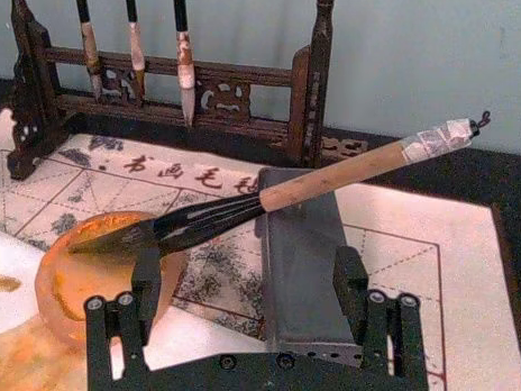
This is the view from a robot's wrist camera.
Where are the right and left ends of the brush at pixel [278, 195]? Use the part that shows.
[493, 123] and [72, 263]
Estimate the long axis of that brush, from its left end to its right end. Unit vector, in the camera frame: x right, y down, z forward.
x=0.89, y=-0.30, z=-0.33
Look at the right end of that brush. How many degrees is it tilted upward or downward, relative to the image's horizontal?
18 deg up
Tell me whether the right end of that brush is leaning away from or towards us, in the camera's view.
towards
